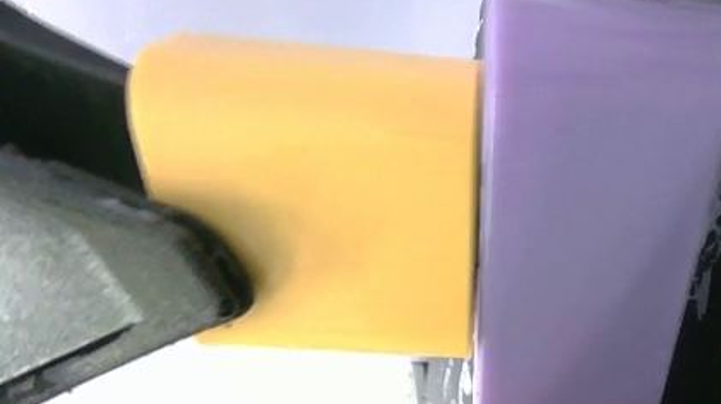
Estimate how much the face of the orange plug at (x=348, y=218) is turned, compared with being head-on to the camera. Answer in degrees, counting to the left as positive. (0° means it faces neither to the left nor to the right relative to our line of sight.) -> 13
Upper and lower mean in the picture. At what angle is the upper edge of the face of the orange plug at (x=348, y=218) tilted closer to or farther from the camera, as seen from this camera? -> 20° closer to the camera.
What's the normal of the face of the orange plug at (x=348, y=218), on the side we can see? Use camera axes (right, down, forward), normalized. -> x=-0.20, y=0.32, z=-0.93
